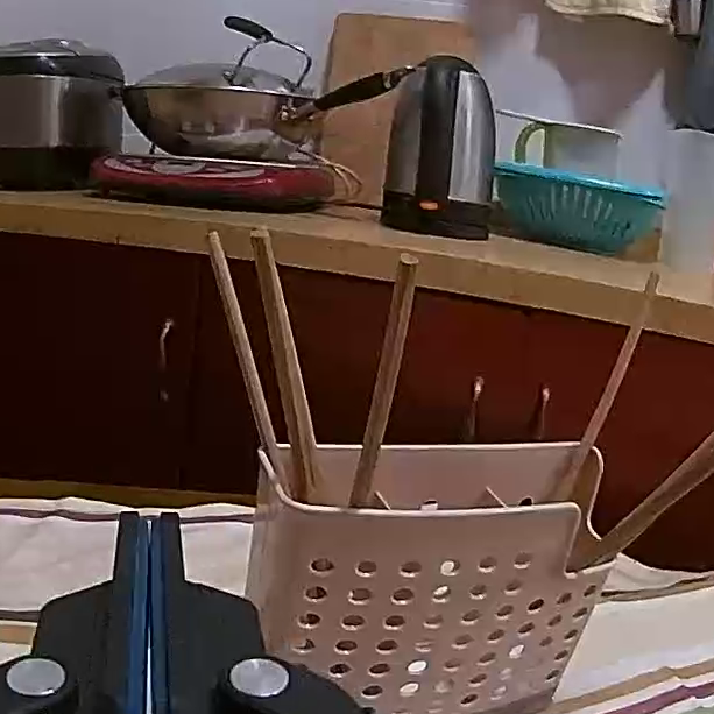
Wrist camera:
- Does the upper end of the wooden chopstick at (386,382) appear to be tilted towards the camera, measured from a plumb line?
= Yes
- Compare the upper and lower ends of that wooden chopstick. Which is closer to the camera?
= The upper end
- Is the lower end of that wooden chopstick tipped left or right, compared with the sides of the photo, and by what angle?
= 12° left
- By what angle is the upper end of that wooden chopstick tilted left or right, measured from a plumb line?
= 3° right
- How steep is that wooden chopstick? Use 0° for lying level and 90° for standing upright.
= 74°
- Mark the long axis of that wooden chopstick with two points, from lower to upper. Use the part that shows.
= (355,508) and (411,255)
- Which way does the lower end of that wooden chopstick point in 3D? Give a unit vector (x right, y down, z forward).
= (-0.16, 0.84, 0.52)
